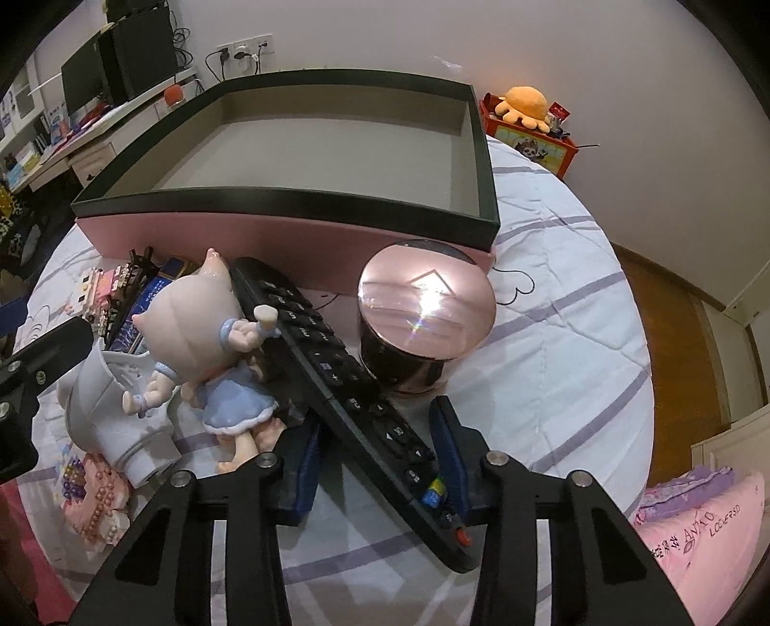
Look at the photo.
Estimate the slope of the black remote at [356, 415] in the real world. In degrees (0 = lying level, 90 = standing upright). 2°
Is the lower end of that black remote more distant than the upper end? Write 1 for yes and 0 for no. 0
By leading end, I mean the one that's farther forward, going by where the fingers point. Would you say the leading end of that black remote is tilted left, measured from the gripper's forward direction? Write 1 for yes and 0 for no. 1
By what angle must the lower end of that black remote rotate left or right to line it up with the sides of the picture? Turn it 36° left
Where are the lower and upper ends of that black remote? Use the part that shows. [477, 566] and [251, 250]
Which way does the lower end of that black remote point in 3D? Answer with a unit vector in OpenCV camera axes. [0.59, 0.69, -0.41]
